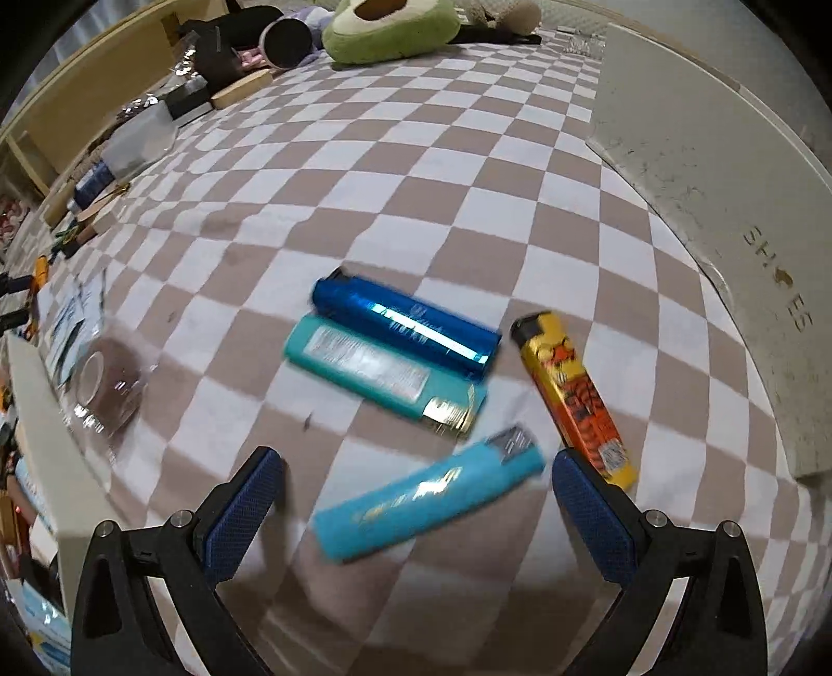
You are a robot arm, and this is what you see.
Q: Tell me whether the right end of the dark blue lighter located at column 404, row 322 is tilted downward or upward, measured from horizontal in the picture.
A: Down
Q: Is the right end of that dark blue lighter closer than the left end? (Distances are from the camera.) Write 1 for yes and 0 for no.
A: 1
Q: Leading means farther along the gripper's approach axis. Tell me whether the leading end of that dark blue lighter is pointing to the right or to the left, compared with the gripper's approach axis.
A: Left
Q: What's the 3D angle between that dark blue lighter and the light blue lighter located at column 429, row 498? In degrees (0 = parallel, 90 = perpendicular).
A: 53°
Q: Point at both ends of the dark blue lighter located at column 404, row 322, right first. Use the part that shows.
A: column 492, row 361 and column 315, row 284
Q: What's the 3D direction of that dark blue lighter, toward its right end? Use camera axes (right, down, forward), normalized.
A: (0.89, 0.39, -0.23)
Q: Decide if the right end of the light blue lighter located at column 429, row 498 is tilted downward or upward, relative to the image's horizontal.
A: Up
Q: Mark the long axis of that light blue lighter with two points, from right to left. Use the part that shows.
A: column 535, row 442 and column 319, row 543
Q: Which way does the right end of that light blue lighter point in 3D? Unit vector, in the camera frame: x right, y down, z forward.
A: (0.90, -0.40, 0.15)
